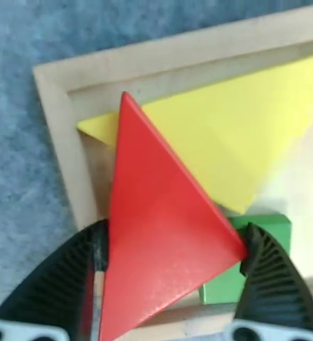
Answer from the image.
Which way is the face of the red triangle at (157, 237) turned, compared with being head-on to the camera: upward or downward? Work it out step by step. Normal (right, down, forward): (-0.05, 0.27, -0.96)
Result: Downward.
